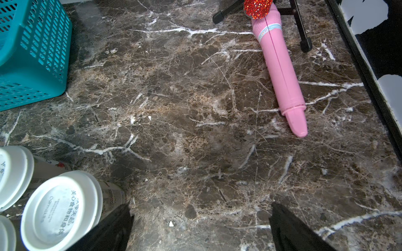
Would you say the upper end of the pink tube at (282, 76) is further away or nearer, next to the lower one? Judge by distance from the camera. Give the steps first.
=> Ends: upper (262, 10); lower (300, 137)
Axis, lower to upper (right, down, forward): [-0.13, -0.95, 0.28]
Result: Further away
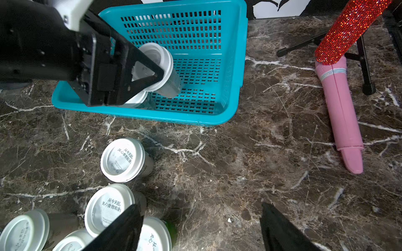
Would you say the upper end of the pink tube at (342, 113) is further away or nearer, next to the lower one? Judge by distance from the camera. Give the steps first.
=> Ends: upper (329, 55); lower (355, 173)
Axis, lower to upper (right, down, forward): [0.06, -0.95, 0.31]
Result: Further away
